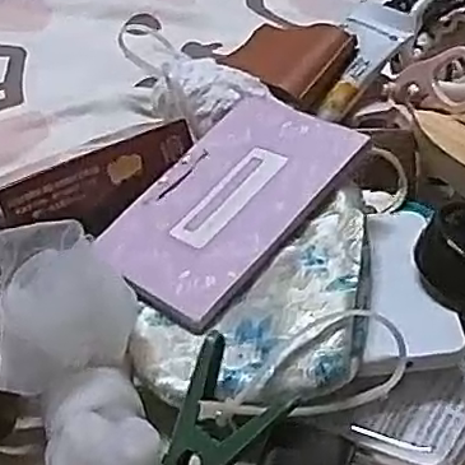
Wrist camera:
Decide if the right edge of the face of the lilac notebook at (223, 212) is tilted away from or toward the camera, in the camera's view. toward
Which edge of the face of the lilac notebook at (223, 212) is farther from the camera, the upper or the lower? upper
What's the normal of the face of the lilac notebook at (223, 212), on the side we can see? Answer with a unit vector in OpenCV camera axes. (-0.33, -0.67, -0.67)
